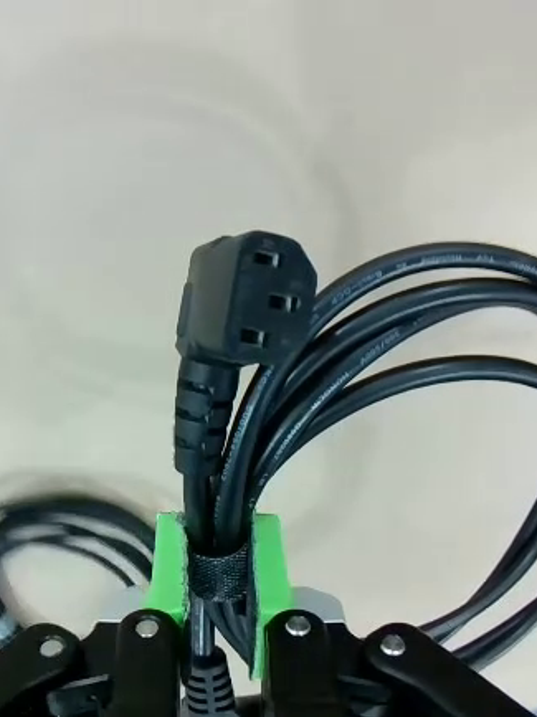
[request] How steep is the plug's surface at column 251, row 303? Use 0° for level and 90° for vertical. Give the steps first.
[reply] Normal (right, down, forward): (0.30, 0.30, -0.91)
Up: (0.04, 0.31, -0.95)
Result: 15 degrees
